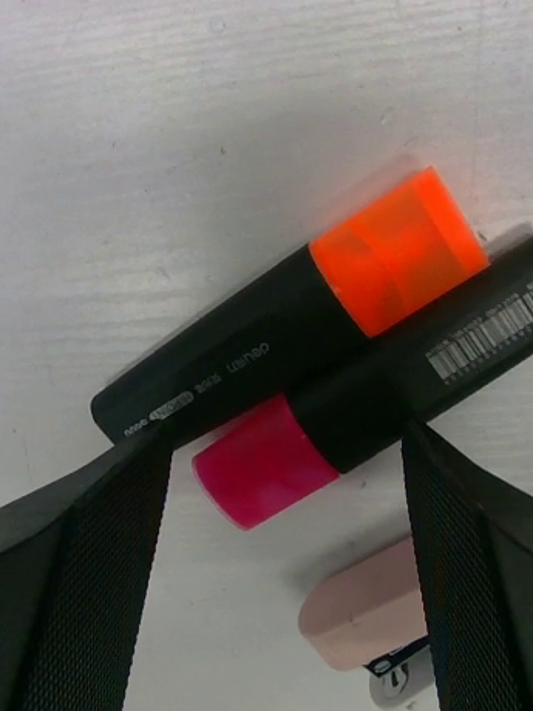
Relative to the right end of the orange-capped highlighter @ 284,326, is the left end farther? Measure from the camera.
yep

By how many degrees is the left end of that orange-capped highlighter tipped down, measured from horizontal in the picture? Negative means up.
32

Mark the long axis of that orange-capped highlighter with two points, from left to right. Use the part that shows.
105,436 and 463,216

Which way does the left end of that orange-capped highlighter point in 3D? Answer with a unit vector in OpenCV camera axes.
(-0.82, 0.50, 0.30)

